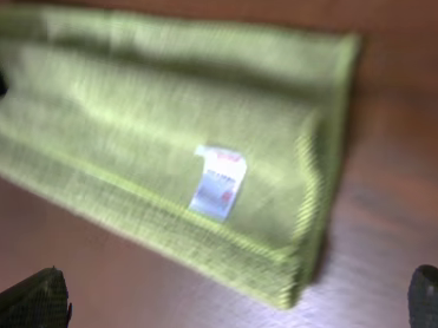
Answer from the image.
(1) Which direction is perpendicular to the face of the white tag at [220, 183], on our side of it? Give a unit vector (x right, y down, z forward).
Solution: [-0.57, 0.10, -0.82]
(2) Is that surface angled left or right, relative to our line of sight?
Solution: Left
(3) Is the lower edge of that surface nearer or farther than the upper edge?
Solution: Farther
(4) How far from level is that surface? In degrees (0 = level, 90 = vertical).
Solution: 2 degrees
